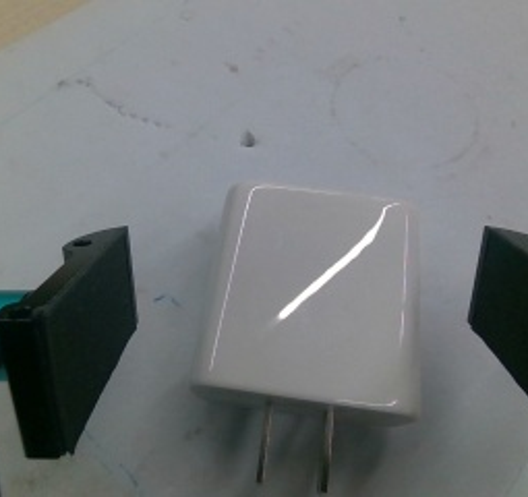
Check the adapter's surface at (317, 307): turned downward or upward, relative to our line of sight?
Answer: Upward
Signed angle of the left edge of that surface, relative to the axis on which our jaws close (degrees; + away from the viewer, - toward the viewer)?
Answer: 0
